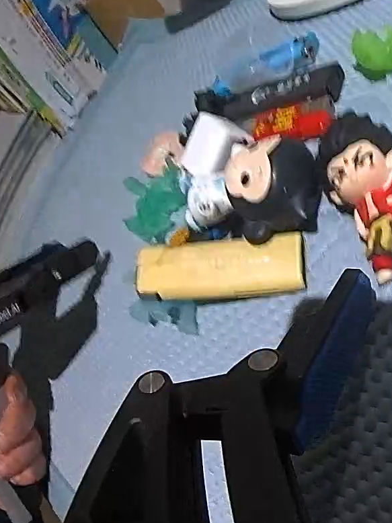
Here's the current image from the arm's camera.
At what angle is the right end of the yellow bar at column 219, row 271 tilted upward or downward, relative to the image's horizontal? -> 5° upward.
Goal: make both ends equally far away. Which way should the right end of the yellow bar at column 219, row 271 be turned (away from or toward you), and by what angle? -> Turn it 24° away from me.
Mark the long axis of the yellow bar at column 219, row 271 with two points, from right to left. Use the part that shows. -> column 305, row 263 and column 135, row 277
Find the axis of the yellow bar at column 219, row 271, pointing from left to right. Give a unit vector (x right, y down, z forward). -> (0.89, -0.09, -0.44)
